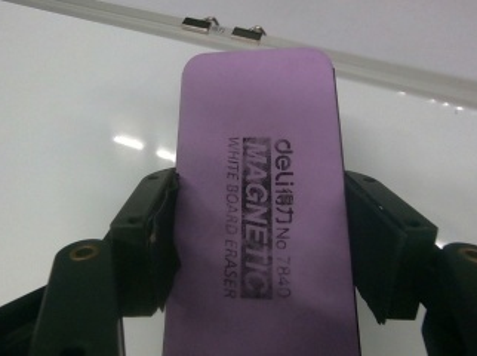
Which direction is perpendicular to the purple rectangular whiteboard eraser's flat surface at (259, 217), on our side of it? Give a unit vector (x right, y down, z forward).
(-0.08, -0.24, -0.97)

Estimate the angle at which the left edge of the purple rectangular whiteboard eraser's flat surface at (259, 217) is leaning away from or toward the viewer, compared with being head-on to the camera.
1° away

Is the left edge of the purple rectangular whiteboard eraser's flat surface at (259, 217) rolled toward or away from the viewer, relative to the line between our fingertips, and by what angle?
8° away

